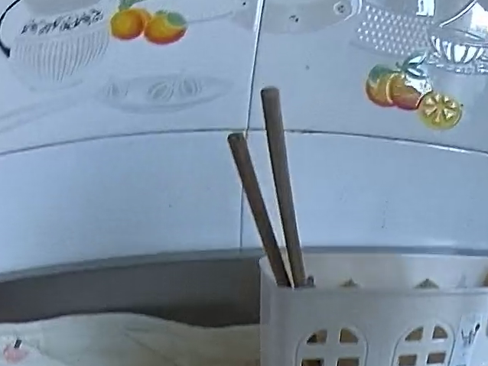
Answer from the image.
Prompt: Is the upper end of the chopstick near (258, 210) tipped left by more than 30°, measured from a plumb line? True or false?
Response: False

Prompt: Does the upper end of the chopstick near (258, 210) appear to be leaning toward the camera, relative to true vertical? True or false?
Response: True

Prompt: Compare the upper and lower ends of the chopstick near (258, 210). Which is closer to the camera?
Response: Upper

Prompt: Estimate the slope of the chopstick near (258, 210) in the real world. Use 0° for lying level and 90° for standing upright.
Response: 65°

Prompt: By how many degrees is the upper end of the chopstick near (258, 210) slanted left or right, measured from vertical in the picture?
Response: Left by 18°

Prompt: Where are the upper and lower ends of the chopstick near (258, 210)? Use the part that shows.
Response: (234, 132) and (285, 288)

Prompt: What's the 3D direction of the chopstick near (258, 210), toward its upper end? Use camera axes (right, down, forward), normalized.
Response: [-0.30, -0.86, -0.42]

